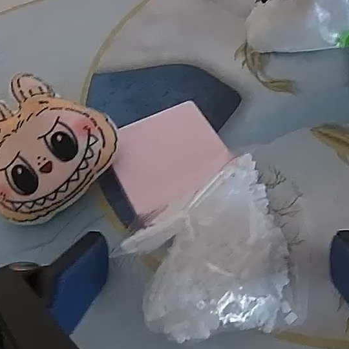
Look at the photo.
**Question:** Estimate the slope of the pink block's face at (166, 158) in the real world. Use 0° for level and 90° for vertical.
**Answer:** 3 degrees

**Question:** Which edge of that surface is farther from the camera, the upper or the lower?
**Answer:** The upper edge

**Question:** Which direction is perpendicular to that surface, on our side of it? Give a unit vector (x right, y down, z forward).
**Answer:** [-0.05, -0.55, -0.83]

